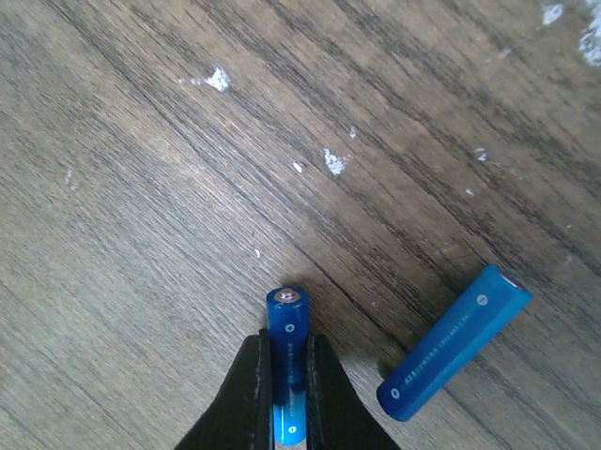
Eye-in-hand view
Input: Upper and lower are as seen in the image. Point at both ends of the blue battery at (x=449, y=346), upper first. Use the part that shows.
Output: (x=512, y=277) and (x=386, y=412)
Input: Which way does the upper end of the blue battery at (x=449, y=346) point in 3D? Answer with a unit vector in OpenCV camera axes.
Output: x=0.44, y=-0.80, z=-0.41
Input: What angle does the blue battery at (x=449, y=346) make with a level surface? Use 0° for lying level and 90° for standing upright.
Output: 3 degrees
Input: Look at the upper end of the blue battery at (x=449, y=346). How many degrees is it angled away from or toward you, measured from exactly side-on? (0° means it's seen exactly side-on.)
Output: 27 degrees toward me
